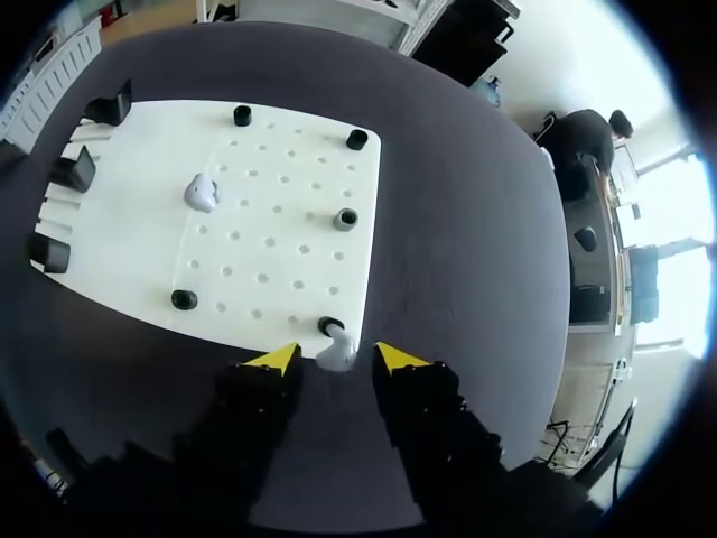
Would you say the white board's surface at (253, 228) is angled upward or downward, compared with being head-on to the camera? upward
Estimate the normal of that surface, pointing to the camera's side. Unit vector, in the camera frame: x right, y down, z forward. x=0.35, y=-0.12, z=-0.93
